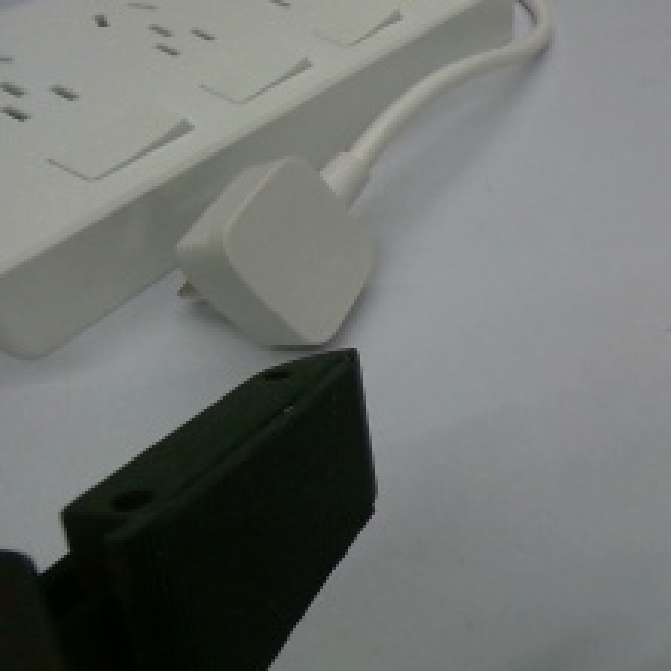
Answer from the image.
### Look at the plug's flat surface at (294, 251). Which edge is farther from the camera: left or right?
the right edge

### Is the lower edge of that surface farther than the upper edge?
no

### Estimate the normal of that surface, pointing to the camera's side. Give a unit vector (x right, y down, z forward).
x=0.67, y=-0.15, z=-0.73

